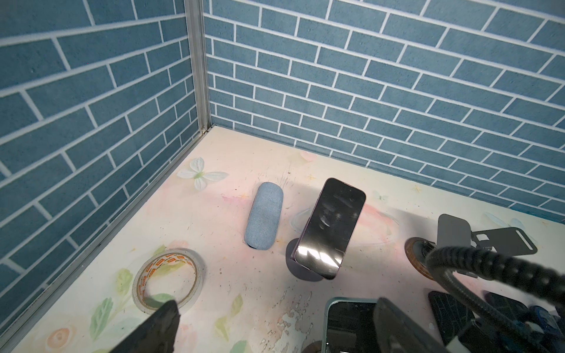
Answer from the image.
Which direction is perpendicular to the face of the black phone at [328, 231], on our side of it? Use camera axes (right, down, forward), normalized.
[-0.05, -0.30, -0.95]
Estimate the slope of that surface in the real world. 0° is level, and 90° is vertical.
34 deg
